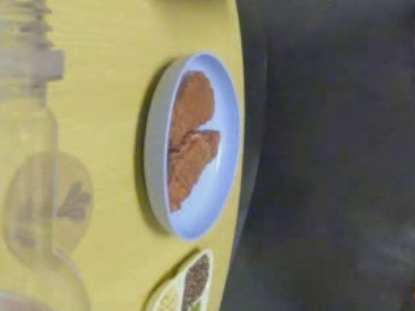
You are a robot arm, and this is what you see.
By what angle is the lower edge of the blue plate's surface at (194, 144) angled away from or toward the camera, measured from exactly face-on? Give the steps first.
Normal (right, down, forward): (0.90, 0.08, -0.42)
Result: Away by 7 deg

